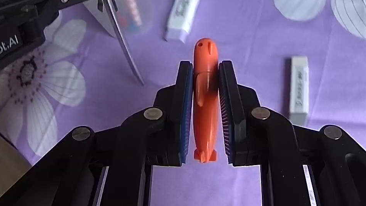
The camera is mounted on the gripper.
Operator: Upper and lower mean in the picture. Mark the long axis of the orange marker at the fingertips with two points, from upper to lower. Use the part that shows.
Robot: [206, 38] and [206, 162]
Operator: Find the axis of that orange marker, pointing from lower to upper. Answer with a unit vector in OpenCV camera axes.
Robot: [0.01, -0.99, -0.12]
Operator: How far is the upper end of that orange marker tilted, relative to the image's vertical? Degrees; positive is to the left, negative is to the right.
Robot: 0
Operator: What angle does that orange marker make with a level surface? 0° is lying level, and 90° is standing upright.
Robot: 23 degrees.
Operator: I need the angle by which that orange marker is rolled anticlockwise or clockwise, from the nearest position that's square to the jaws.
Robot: 0 degrees.
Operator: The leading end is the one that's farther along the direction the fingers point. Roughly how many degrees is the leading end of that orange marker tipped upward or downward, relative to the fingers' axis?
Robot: Up by 59 degrees.
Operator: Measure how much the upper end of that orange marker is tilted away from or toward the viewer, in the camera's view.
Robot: Toward by 7 degrees.
